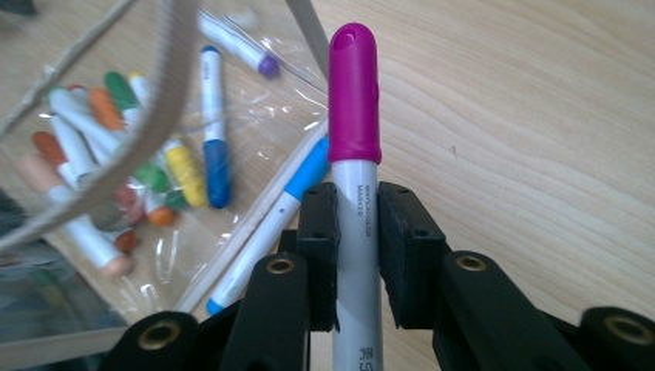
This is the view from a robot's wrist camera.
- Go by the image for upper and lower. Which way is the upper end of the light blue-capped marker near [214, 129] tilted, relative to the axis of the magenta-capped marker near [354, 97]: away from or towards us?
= away from us
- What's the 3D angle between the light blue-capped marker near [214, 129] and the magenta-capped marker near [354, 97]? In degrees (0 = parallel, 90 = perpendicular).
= 16 degrees
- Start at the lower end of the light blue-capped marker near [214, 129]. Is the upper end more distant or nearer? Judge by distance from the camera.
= more distant
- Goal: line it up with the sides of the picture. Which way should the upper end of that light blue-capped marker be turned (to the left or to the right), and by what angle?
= turn it 4 degrees to the right
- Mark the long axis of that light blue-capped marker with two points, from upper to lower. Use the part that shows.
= [209, 45] and [220, 208]
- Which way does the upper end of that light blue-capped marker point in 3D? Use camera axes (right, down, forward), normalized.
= (-0.18, -0.92, 0.35)
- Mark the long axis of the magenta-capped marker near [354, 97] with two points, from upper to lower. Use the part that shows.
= [353, 23] and [356, 163]
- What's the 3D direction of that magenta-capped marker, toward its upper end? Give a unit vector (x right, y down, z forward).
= (-0.01, -0.99, 0.14)
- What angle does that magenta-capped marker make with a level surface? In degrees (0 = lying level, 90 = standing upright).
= 9 degrees
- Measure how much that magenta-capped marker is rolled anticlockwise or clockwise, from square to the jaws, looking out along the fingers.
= 1 degree anticlockwise
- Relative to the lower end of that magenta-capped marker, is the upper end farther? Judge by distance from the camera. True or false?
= true
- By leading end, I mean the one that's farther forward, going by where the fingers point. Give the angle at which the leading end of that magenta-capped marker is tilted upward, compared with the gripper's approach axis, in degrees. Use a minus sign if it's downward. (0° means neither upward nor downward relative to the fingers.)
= 64
